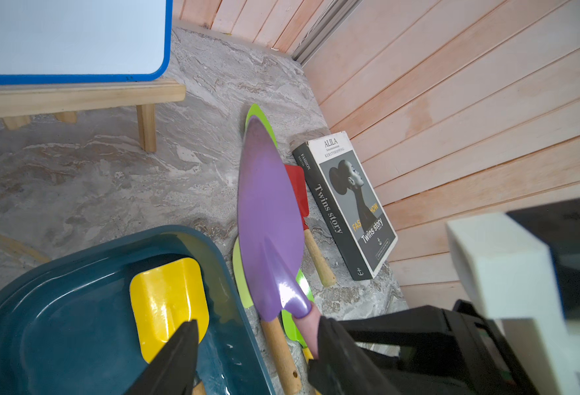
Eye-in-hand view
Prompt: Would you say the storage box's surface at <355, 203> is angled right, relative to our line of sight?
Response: Yes

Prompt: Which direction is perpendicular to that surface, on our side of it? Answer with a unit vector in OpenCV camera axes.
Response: (0.67, -0.34, -0.66)

